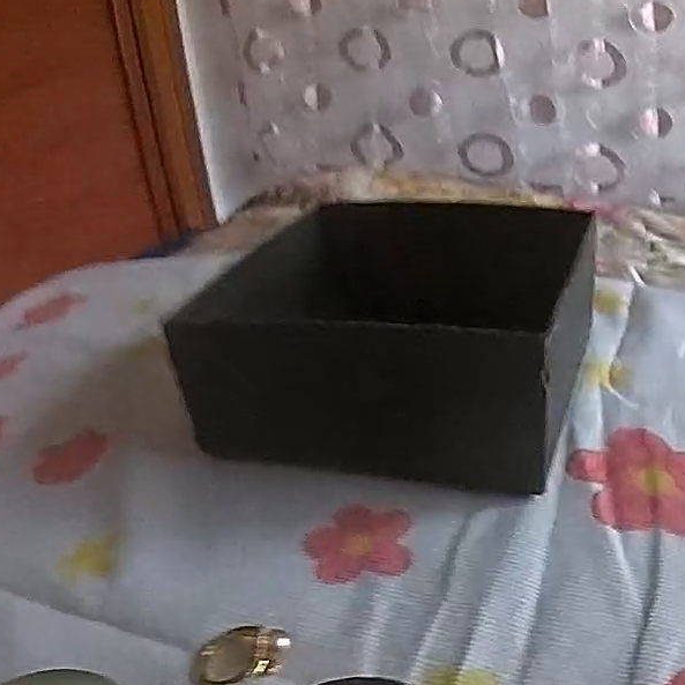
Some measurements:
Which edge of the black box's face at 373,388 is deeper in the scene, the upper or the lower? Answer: The lower edge
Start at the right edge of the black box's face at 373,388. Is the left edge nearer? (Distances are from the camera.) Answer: Nope
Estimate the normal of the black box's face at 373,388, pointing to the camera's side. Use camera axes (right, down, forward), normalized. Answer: [-0.38, 0.48, -0.80]
